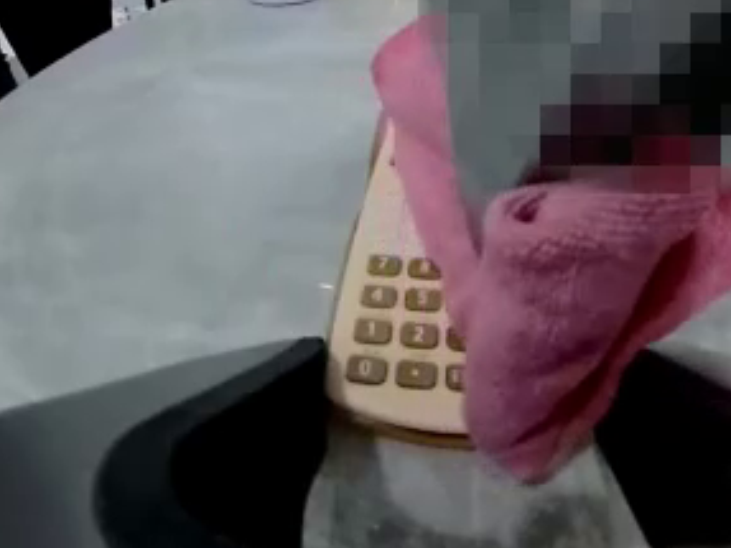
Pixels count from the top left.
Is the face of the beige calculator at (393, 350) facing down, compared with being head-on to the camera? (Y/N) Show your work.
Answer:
Normal (right, down, forward): [-0.08, -0.54, -0.84]
Result: N
